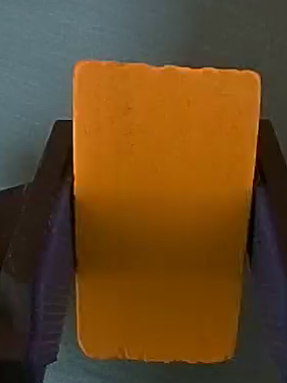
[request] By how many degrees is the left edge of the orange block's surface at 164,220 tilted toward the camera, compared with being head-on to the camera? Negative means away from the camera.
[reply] -1
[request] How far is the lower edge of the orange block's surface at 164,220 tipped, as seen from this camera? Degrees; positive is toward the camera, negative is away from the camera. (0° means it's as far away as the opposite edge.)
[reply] -28
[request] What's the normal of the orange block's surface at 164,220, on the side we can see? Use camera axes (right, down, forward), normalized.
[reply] [-0.05, 0.43, -0.90]
